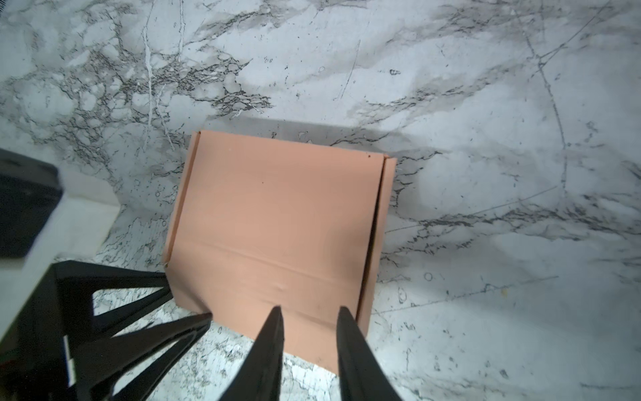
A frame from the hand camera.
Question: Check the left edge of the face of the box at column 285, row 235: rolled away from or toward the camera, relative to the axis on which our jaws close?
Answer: away from the camera

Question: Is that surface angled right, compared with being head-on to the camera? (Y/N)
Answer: N

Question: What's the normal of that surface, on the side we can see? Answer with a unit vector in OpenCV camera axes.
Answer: [-0.25, -0.08, -0.97]

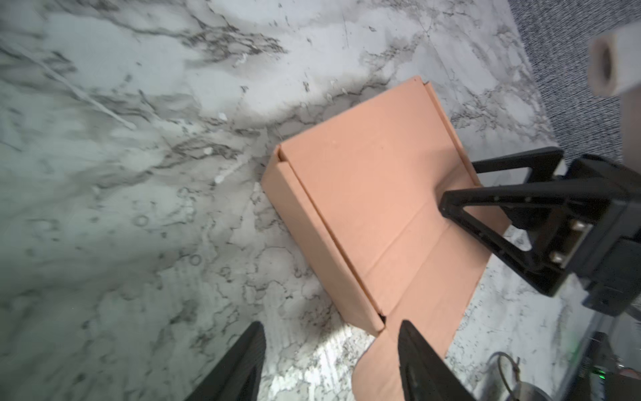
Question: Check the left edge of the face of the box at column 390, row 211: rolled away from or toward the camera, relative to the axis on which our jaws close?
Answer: toward the camera

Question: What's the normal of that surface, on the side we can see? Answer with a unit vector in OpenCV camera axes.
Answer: [0.45, -0.22, -0.86]

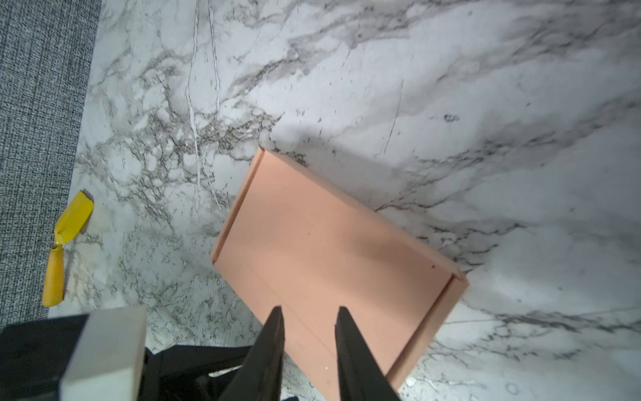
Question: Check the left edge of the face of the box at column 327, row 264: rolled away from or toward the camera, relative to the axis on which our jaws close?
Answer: away from the camera

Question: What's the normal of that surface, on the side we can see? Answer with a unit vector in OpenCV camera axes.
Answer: [-0.42, -0.03, -0.91]

